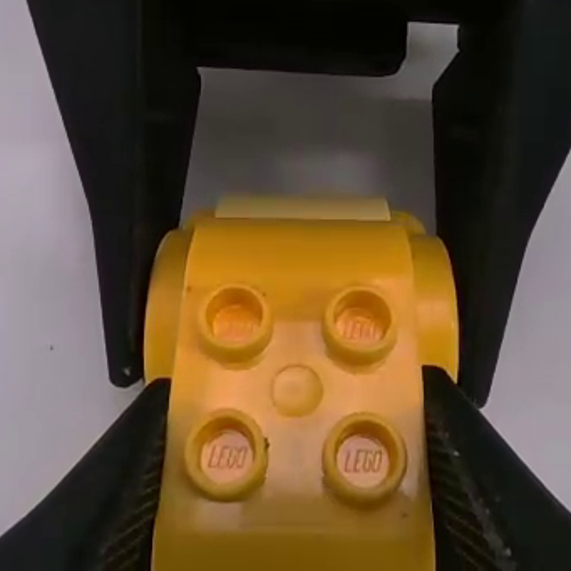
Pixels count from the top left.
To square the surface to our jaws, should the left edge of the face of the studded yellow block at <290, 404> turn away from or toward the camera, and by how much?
0 degrees
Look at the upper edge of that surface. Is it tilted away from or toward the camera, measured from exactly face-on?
away from the camera
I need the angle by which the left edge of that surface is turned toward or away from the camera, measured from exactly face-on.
0 degrees
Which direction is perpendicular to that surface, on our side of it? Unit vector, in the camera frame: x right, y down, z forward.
[-0.01, -0.43, -0.90]
